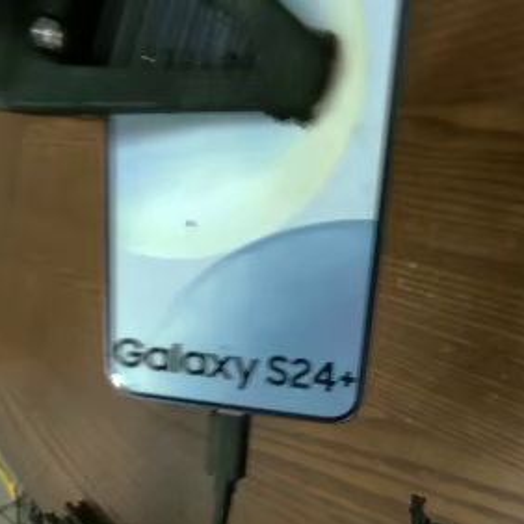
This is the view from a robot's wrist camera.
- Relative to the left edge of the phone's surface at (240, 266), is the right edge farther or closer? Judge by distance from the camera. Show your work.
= Normal (right, down, forward): (-0.21, 0.06, -0.98)
Result: closer
